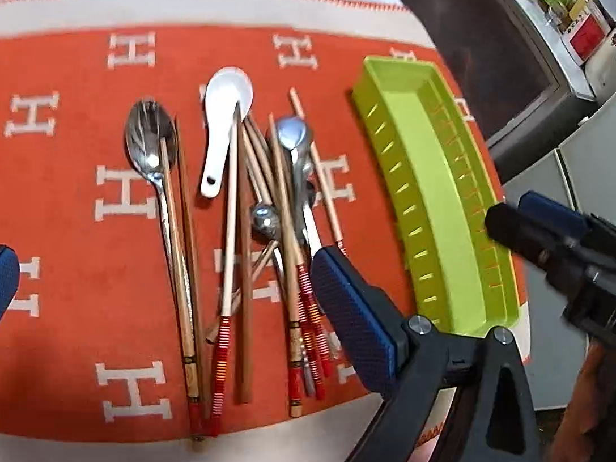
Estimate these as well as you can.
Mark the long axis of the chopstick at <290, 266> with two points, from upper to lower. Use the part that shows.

<270, 114> and <294, 417>

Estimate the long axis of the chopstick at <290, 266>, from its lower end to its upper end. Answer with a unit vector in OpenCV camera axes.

[-0.14, -0.98, 0.11]

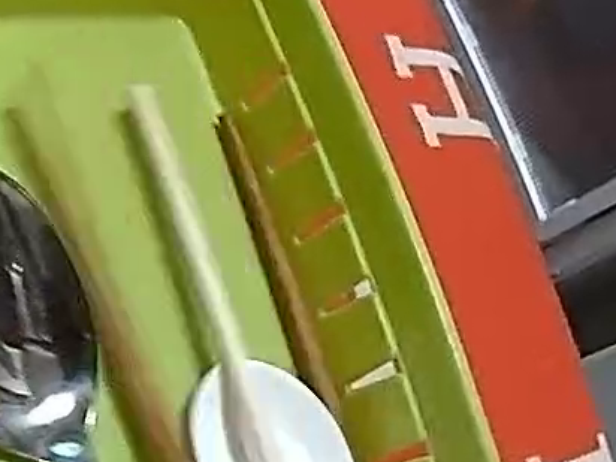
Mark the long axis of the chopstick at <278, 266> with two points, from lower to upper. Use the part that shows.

<331, 419> and <222, 113>

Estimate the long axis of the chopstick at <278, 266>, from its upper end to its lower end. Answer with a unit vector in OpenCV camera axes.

[0.33, 0.90, -0.29]

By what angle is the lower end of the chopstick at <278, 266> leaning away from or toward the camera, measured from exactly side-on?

toward by 16°

